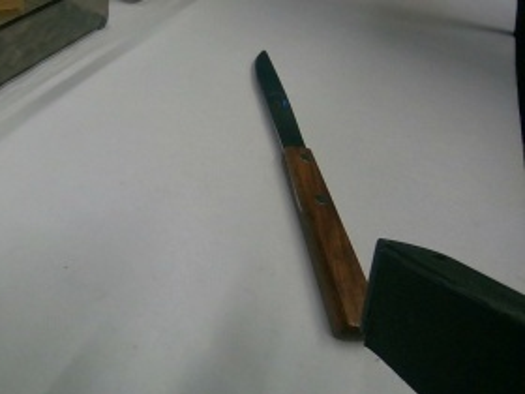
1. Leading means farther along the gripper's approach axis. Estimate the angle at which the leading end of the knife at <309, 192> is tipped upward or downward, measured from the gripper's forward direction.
Up by 30 deg.
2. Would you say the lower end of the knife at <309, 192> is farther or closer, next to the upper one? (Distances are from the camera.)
Closer.
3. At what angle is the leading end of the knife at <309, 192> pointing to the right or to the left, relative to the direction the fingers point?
Right by 4 deg.
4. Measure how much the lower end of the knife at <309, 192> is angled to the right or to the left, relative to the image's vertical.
Right by 19 deg.
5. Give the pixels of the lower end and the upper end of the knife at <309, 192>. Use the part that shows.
<360, 337> and <260, 52>
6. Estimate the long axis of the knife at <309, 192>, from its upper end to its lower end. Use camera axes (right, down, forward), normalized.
x=0.16, y=0.69, z=-0.70
